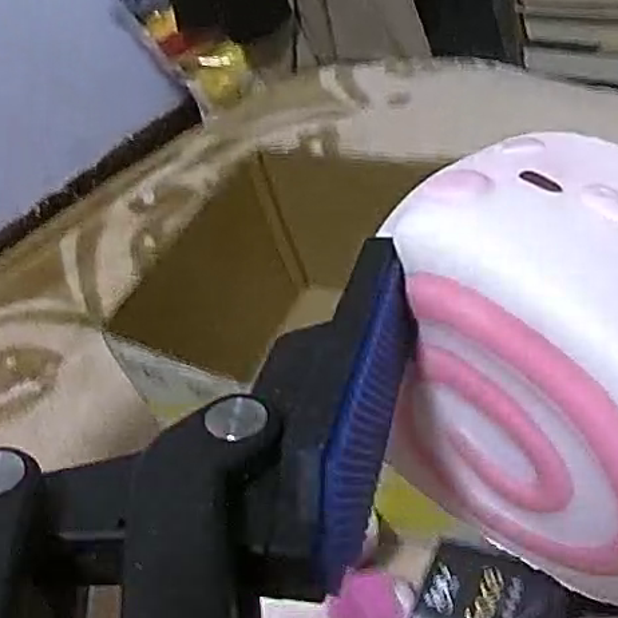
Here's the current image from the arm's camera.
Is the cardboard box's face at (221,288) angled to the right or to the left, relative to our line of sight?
right
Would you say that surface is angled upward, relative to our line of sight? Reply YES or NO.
NO
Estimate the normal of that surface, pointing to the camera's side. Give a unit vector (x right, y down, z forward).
(0.84, 0.19, -0.51)
